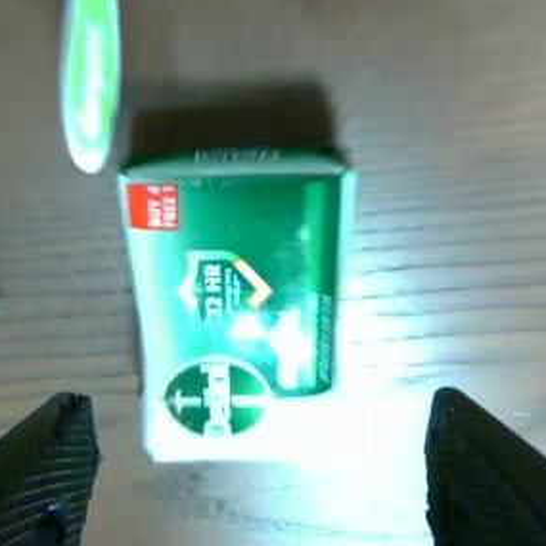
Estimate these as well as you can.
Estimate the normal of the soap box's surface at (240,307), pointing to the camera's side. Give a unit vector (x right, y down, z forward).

x=0.05, y=0.42, z=-0.91

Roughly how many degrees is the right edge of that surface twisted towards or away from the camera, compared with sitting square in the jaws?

0 degrees.

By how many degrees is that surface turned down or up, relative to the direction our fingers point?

Up by 8 degrees.

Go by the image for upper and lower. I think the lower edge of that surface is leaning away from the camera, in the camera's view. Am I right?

Yes.

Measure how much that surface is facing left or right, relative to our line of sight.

0 degrees.

